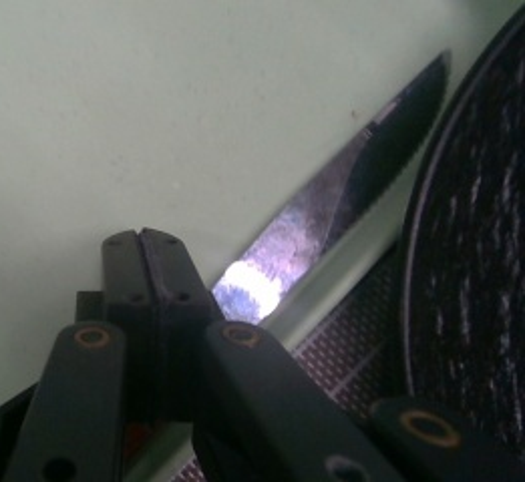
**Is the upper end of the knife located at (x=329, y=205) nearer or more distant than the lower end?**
More distant.

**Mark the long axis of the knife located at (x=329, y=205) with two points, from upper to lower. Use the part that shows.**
(x=461, y=60) and (x=226, y=318)

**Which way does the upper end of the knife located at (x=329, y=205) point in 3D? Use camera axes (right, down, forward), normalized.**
x=0.63, y=-0.74, z=0.25

